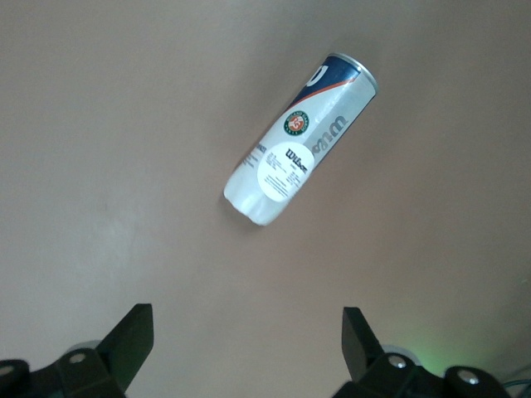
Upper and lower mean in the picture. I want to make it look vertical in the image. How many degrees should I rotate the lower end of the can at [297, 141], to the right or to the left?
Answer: turn it right by 39 degrees
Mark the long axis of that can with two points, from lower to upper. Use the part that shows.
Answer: [241, 212] and [360, 63]
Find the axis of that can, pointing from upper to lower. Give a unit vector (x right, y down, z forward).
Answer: [-0.62, 0.78, 0.07]
